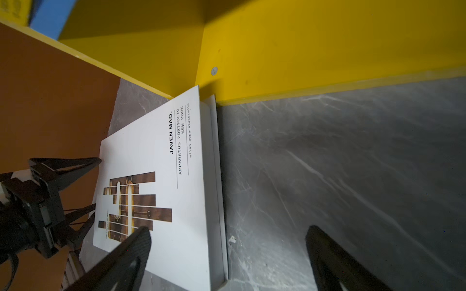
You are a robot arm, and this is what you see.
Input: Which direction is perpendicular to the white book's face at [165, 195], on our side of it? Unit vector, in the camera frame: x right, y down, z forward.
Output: x=-0.57, y=-0.08, z=-0.82
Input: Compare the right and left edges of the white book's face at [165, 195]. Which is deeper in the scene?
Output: left
